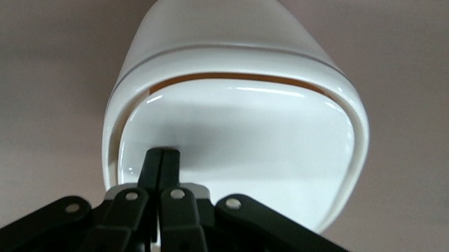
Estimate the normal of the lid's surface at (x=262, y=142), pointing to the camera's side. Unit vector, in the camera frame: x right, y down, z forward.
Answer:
(0.11, 0.65, -0.75)
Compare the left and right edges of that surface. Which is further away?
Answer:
Right.
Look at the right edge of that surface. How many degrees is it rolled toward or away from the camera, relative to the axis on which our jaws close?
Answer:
1° away.
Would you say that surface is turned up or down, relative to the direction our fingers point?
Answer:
Down.
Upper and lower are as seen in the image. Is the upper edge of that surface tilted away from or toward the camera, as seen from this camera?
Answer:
Toward.
